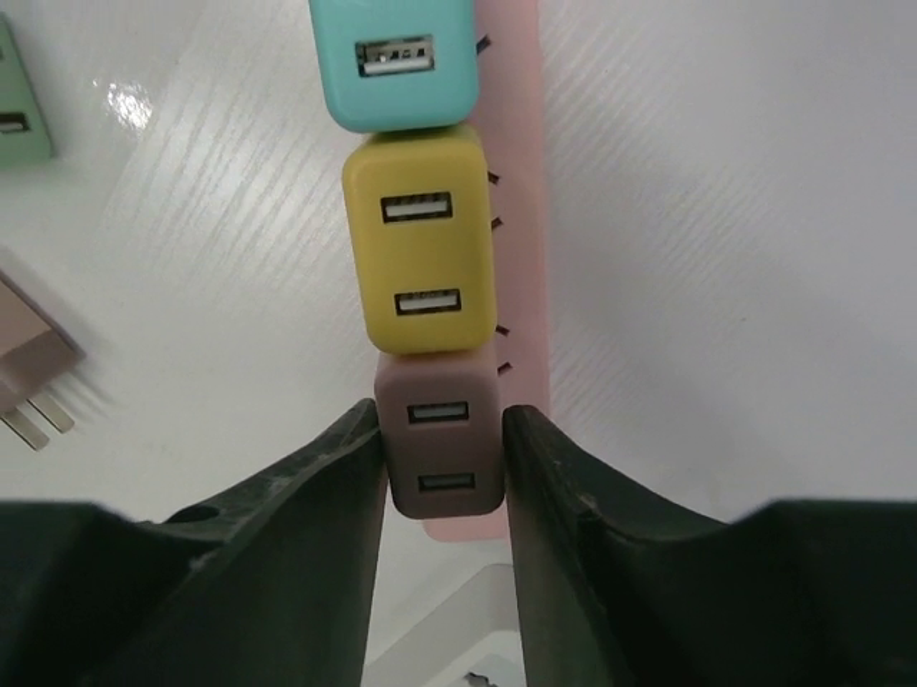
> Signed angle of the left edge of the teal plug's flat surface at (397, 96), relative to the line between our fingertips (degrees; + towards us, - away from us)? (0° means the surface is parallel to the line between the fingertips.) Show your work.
Normal (right, down, forward): [0.00, 0.43, -0.90]
Line between the fingertips: [1.00, 0.01, 0.01]
Result: -1
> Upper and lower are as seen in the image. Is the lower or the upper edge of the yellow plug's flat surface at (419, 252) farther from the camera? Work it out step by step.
Normal (right, down, forward): [0.02, 0.42, -0.91]
Result: The lower edge
